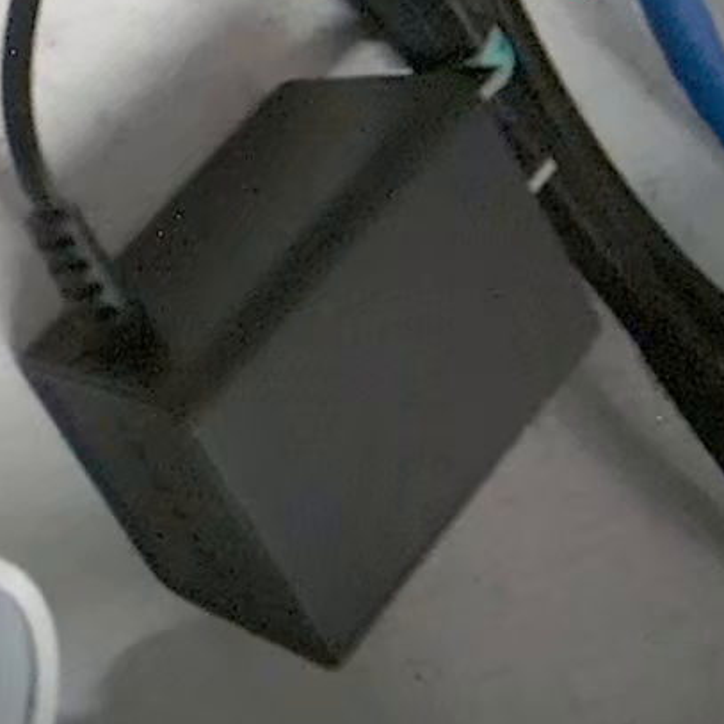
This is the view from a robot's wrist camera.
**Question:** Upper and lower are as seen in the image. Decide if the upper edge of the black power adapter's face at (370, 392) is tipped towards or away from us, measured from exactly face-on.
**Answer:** Towards us

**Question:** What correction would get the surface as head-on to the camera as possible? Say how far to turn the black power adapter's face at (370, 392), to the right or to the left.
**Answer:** Turn it 48° to the left

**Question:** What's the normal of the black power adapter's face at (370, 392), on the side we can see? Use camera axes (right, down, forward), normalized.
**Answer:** [0.73, 0.14, -0.67]

